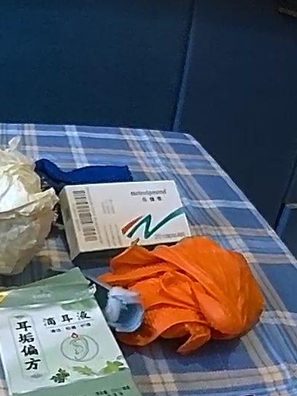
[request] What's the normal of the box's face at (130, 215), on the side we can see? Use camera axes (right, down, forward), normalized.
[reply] x=0.42, y=-0.43, z=-0.80
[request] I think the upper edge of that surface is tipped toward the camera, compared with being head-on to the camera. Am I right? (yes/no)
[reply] No
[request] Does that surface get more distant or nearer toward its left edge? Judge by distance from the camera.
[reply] Nearer
